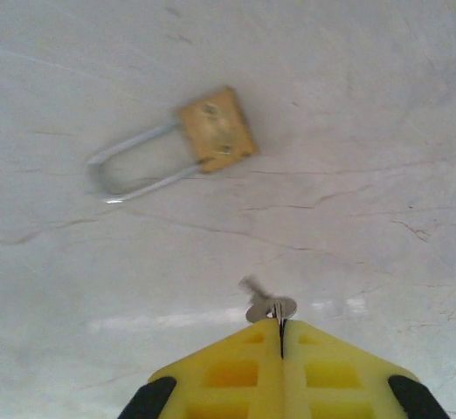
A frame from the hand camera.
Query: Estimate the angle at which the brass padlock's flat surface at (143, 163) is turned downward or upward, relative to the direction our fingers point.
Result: Up by 14°.
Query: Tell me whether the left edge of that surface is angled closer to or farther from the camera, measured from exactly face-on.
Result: Farther.
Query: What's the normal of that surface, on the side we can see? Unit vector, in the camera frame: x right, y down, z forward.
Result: (-0.09, 0.21, -0.97)
